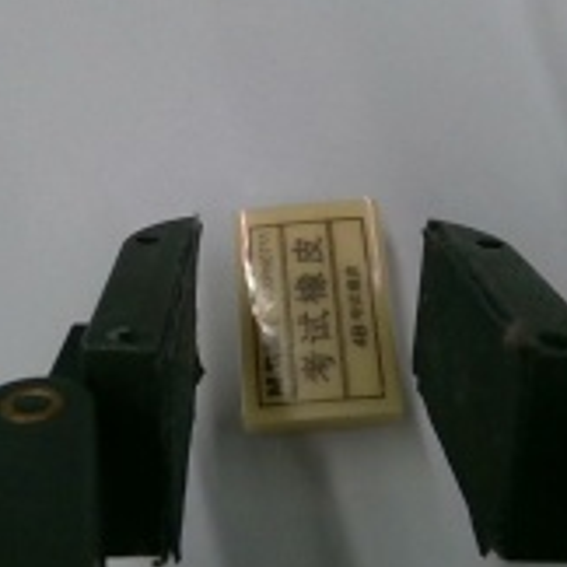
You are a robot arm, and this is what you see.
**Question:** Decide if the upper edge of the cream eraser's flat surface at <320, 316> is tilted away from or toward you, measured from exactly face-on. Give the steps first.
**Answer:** Normal (right, down, forward): (-0.05, -0.30, -0.95)
Result: away from me

